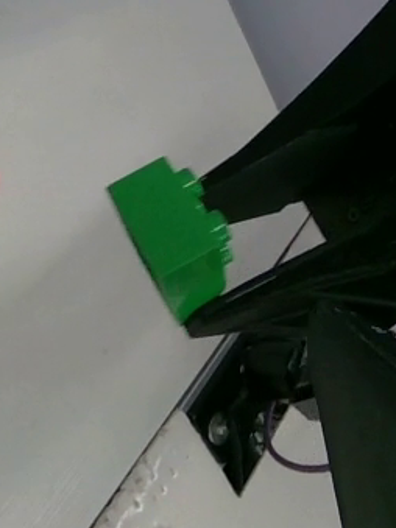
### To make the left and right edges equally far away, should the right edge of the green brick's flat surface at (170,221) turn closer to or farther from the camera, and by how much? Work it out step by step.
Normal (right, down, forward): [0.01, -0.37, -0.93]
Result: Turn it 2° farther from the camera

